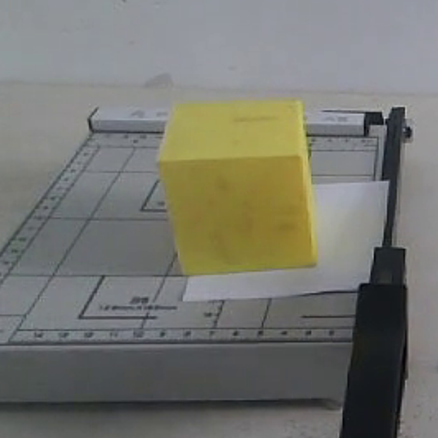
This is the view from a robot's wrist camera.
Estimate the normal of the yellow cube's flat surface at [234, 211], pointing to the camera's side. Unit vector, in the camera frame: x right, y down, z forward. [-0.07, 0.53, -0.85]
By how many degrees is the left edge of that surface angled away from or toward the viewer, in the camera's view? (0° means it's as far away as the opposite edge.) 3 deg away
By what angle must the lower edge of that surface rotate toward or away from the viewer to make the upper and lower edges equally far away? Turn it 31 deg toward the viewer
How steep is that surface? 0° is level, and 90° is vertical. 89 deg
